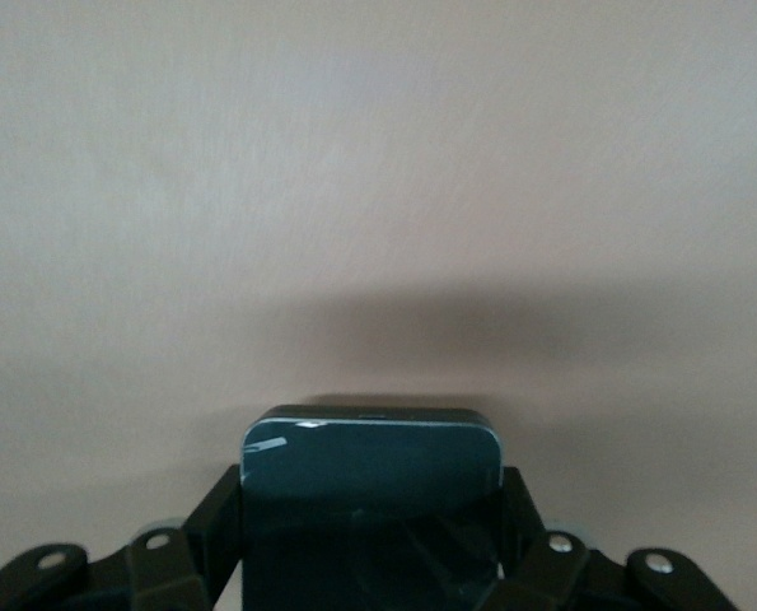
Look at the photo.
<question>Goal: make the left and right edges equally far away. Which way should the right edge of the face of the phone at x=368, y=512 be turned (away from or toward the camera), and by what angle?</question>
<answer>turn it away from the camera by 4 deg</answer>
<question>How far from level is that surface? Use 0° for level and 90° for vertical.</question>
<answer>4 deg</answer>
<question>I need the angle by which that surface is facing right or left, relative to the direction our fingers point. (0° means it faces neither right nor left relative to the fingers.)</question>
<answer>0 deg</answer>
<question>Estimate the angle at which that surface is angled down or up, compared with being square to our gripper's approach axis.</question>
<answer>up by 5 deg</answer>
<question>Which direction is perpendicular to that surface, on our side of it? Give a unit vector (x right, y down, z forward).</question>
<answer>[-0.06, 0.03, -1.00]</answer>
